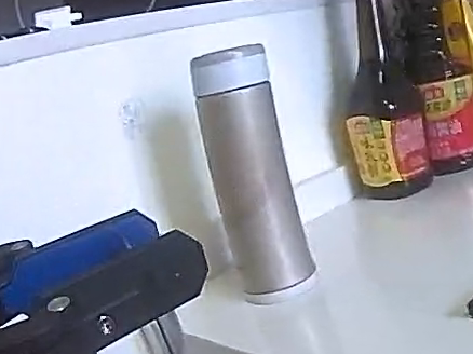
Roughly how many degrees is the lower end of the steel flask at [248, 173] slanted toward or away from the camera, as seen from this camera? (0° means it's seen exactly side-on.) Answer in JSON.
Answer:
{"direction": "away", "degrees": 10}
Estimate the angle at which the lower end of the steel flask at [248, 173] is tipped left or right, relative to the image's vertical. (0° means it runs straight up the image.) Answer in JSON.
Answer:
{"direction": "right", "degrees": 12}
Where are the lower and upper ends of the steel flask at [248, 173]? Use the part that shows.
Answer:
[279, 296] and [228, 48]
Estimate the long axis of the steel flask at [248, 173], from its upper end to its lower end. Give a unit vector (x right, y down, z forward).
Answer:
(0.21, 0.96, 0.17)
